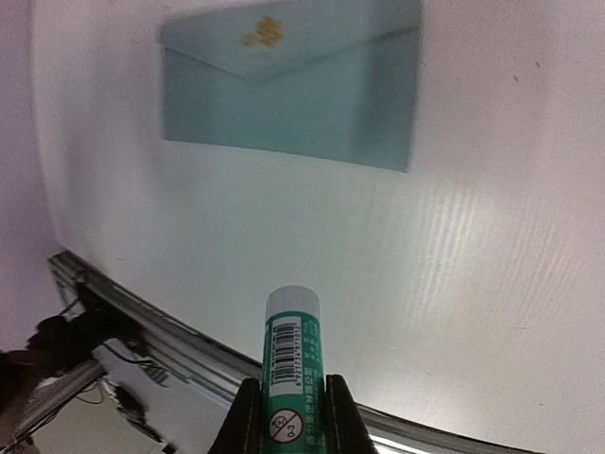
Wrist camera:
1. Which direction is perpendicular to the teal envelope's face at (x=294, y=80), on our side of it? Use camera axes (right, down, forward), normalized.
(-0.40, 0.39, -0.83)
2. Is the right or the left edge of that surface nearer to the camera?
the right edge
